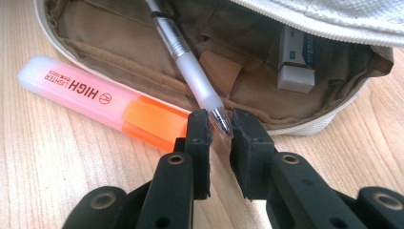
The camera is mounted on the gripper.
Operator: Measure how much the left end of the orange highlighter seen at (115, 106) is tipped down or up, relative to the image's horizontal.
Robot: 23 degrees up
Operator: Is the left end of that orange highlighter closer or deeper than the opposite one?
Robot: deeper
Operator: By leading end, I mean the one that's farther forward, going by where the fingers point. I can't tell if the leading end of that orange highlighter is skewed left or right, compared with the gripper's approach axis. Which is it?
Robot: left
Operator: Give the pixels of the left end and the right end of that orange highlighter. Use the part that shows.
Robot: (22, 66) and (185, 136)
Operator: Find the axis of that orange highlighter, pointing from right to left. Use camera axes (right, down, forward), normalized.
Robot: (-0.92, -0.37, 0.15)
